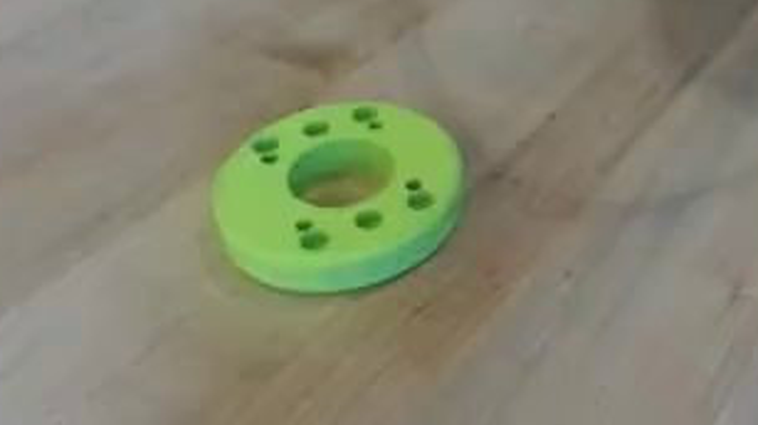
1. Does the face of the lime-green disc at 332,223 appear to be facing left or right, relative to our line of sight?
left
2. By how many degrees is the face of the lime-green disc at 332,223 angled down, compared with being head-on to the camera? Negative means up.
-43
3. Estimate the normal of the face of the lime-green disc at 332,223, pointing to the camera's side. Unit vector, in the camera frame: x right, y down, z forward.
(-0.12, -0.68, -0.72)
